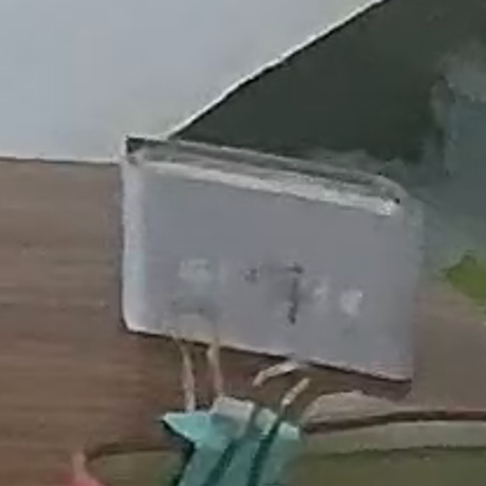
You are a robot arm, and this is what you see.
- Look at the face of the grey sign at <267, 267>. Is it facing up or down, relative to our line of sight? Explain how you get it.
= Normal (right, down, forward): x=0.07, y=0.17, z=-0.98
Result: down
